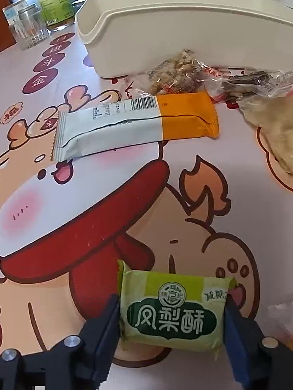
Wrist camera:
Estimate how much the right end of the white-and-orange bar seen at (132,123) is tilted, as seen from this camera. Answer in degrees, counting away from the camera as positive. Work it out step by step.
Ends: right (218,115); left (48,143)
Axis, left to right (right, down, forward): [0.99, -0.16, -0.02]
Result: -2

